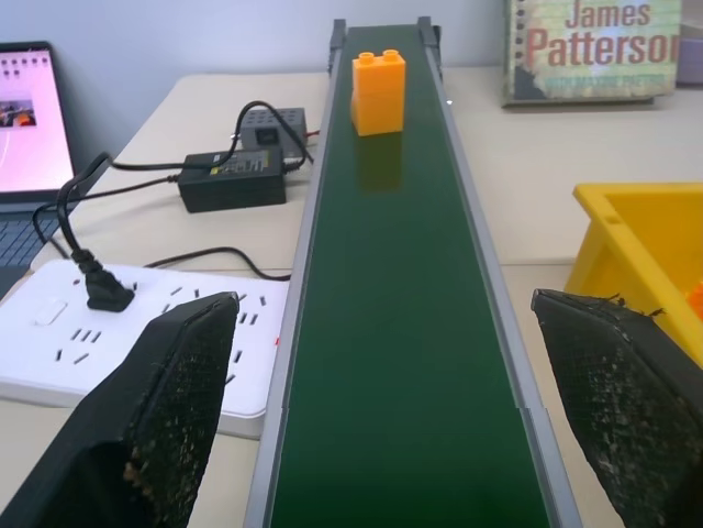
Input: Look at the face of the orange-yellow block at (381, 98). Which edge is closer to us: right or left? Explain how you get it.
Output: Normal (right, down, forward): x=0.13, y=0.67, z=-0.73
Result: The left edge
